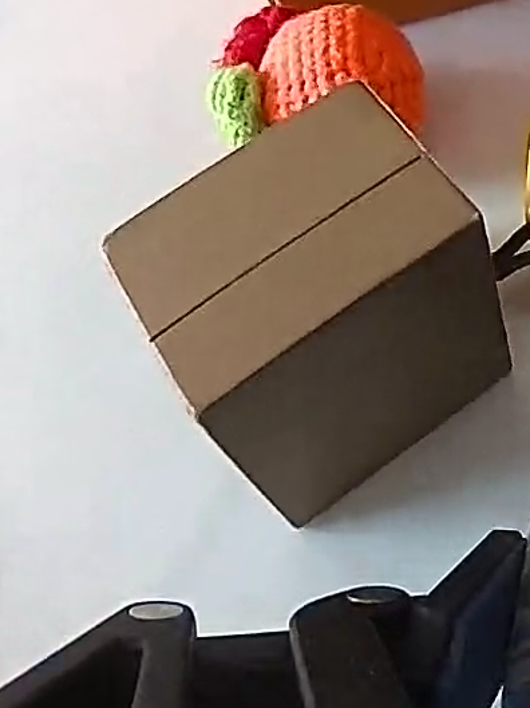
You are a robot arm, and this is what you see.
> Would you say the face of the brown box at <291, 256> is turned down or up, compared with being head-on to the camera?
up
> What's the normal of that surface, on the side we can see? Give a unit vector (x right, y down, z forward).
[-0.29, -0.43, -0.85]
